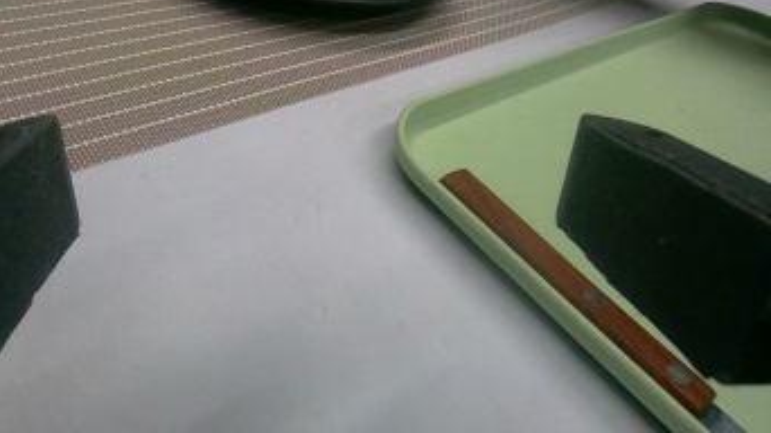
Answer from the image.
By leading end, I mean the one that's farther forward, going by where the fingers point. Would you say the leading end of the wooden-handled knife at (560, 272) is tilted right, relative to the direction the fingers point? nope
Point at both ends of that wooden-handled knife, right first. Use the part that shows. (709, 407) and (450, 171)
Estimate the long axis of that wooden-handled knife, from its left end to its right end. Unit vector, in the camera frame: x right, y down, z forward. (0.64, 0.69, -0.34)
